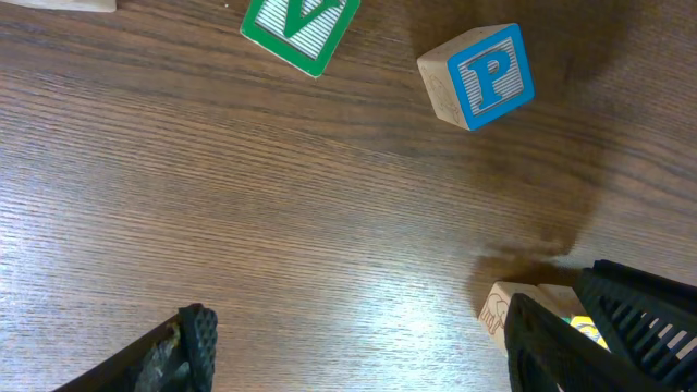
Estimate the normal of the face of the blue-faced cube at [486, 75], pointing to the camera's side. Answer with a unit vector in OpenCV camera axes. (0.18, 0.36, -0.92)
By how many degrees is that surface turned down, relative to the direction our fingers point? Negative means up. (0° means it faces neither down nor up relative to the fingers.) -5
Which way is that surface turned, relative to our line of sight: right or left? right
